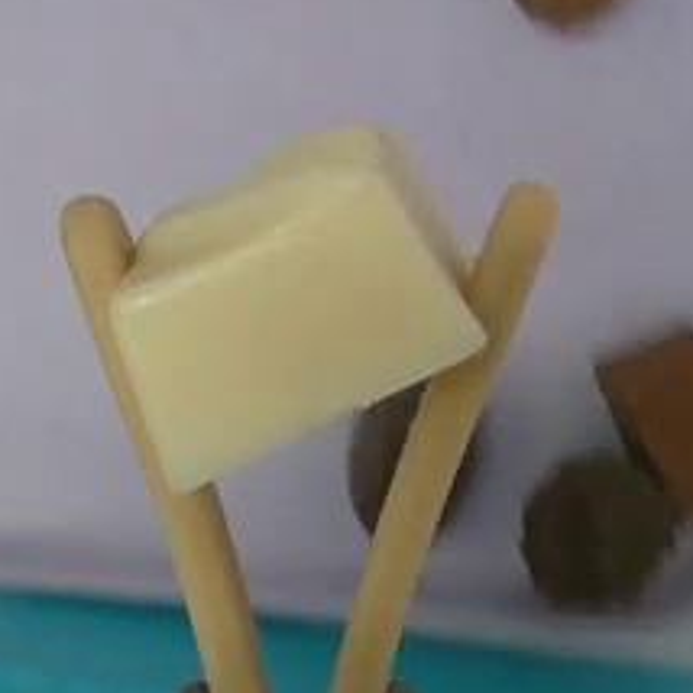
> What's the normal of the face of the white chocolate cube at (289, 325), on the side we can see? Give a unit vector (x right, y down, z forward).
x=0.09, y=0.30, z=-0.95
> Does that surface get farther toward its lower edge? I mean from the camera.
yes
